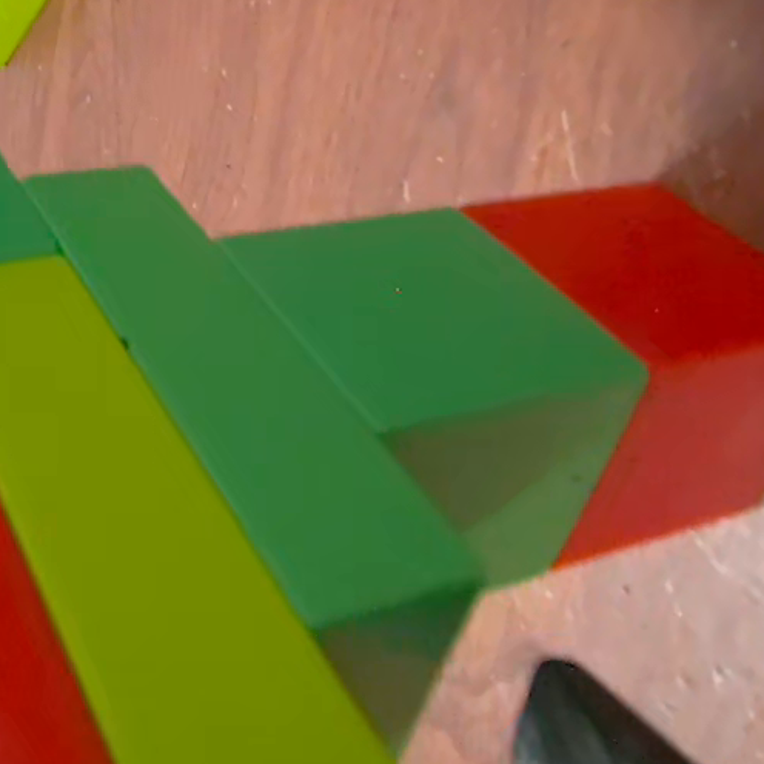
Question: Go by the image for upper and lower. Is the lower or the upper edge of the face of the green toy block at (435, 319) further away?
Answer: Upper

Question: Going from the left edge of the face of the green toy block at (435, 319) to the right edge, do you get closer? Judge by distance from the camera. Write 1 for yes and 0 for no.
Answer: 0

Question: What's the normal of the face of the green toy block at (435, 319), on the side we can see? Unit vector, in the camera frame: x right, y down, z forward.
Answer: [0.28, -0.76, -0.59]

